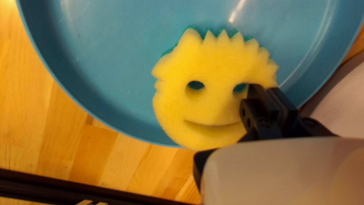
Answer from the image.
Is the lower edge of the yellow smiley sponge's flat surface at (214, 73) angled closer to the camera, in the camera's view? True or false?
False

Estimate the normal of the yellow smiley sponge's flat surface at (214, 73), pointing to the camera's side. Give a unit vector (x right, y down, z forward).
x=0.03, y=0.43, z=-0.90

